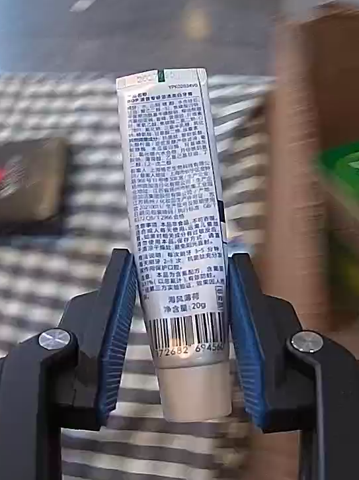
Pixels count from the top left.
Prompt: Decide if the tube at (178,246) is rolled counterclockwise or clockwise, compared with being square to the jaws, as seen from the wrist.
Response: Counterclockwise

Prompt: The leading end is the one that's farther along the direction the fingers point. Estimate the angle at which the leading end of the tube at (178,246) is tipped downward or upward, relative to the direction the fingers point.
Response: 55 degrees upward

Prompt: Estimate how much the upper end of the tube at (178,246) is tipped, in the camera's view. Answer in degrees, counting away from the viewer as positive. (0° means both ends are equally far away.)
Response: 9

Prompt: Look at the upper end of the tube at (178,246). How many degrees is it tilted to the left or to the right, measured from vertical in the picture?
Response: 7 degrees to the left

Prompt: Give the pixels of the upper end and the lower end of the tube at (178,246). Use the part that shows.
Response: (156,69) and (202,420)

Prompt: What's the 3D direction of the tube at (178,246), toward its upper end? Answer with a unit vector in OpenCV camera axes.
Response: (-0.13, -0.98, 0.14)

